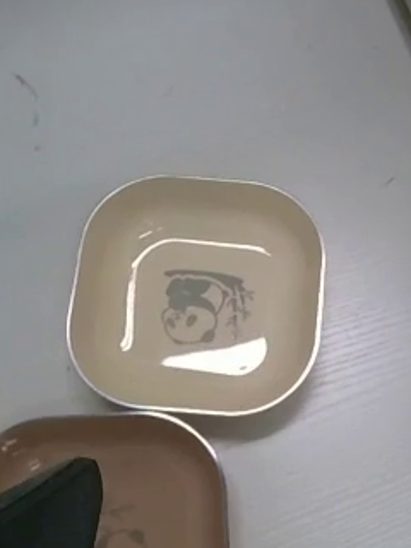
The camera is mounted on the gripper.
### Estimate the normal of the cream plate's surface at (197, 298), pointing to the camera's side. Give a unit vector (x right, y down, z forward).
(-0.11, -0.38, -0.92)

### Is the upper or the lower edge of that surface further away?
the upper edge

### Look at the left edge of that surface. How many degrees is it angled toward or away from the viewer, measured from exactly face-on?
away from the viewer by 7 degrees

